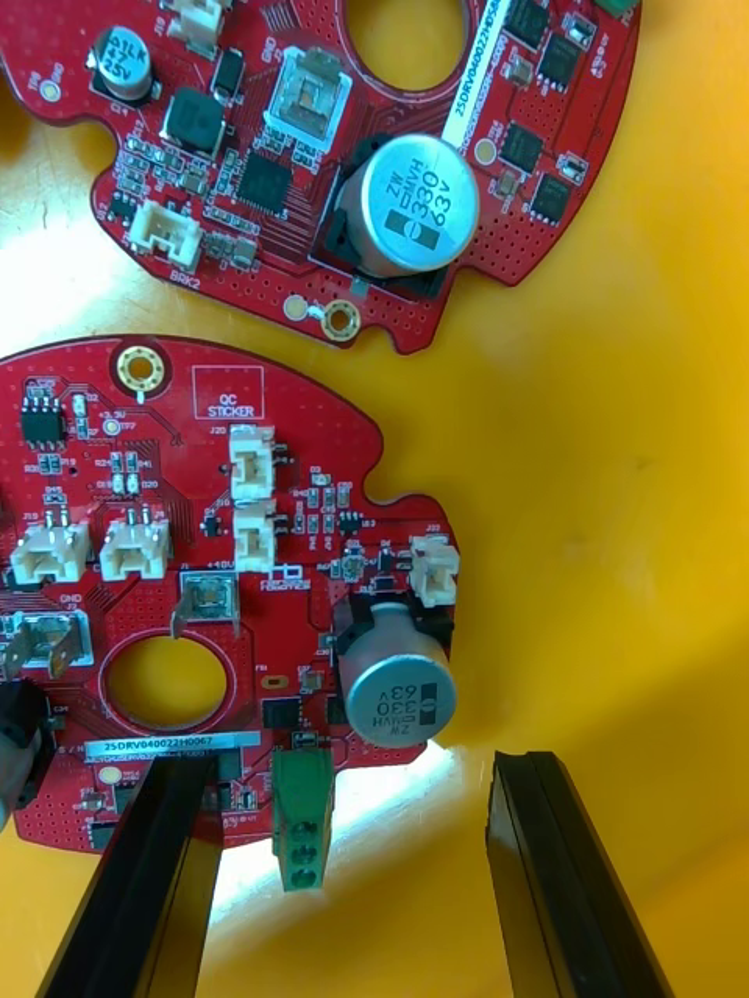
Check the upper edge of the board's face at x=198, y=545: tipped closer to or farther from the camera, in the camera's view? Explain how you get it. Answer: Normal (right, down, forward): x=0.17, y=0.35, z=-0.92
Result: closer
